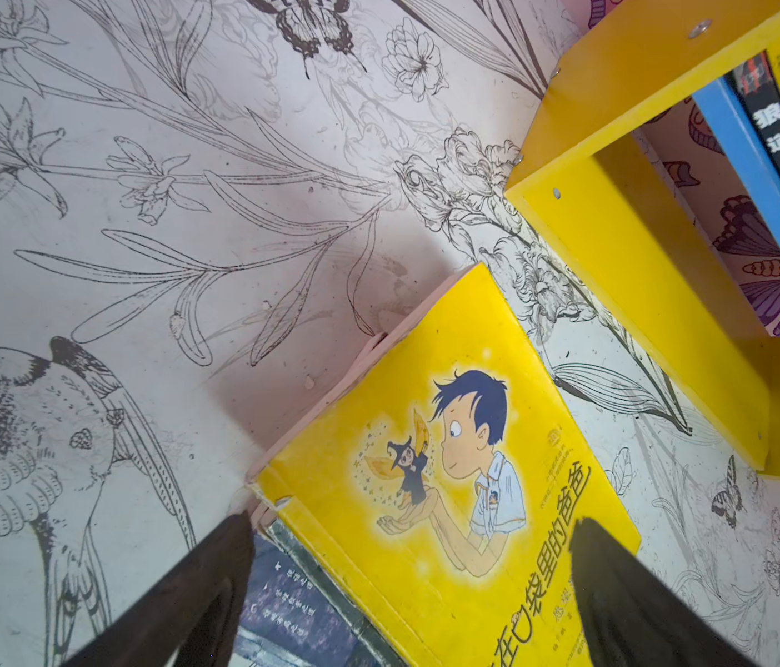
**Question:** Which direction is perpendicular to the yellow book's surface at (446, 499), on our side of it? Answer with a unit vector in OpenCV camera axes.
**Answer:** x=0.44, y=-0.08, z=-0.89

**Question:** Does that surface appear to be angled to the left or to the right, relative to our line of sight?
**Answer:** To the right

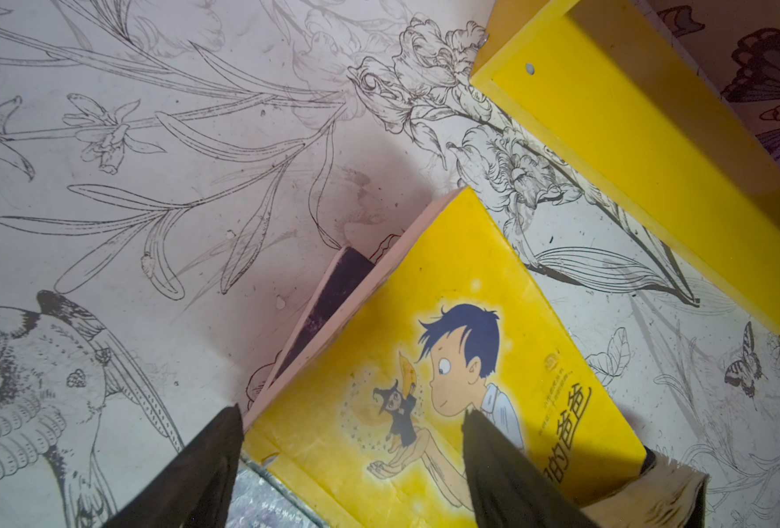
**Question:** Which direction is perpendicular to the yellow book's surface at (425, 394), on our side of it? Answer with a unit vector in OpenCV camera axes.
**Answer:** x=0.43, y=0.01, z=-0.90

